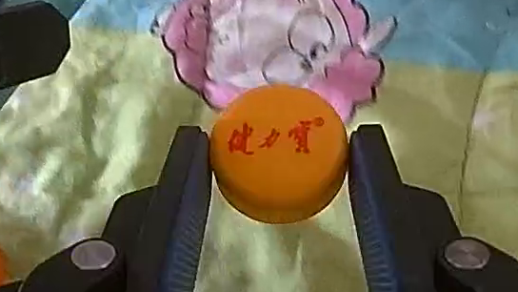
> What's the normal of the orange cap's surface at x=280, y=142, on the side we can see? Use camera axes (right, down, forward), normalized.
(-0.09, -0.36, -0.93)
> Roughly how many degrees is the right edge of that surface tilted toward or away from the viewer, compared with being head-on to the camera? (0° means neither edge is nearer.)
4 degrees toward
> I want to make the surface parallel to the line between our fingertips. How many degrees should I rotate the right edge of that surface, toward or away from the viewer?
Turn it 4 degrees away from the viewer
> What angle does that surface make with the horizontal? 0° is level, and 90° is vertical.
8 degrees
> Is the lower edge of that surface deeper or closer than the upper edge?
Closer
